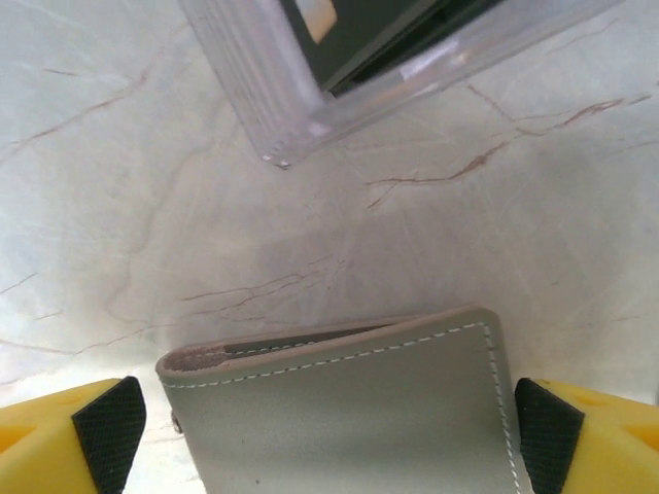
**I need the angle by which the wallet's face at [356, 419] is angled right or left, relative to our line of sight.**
right by 3°

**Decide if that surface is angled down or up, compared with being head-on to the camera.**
down

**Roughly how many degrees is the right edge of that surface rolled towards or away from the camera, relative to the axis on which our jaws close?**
towards by 1°

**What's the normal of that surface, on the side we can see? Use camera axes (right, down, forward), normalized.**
(-0.01, 0.23, -0.97)

